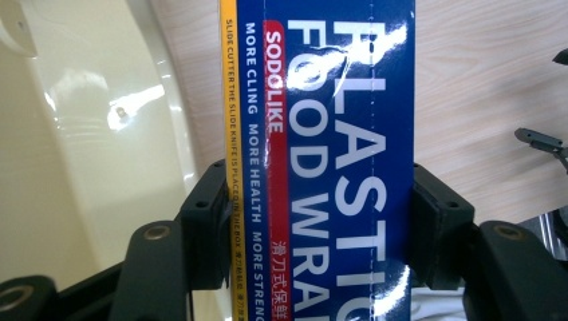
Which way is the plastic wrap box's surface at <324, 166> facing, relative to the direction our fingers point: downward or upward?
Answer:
Up
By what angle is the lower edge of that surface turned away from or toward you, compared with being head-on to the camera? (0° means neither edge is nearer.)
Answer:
Away by 6 degrees
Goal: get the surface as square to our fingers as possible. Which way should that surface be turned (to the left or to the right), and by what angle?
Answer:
Turn it left by 4 degrees
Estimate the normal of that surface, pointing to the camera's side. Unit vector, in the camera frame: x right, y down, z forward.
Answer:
x=0.06, y=0.08, z=-1.00
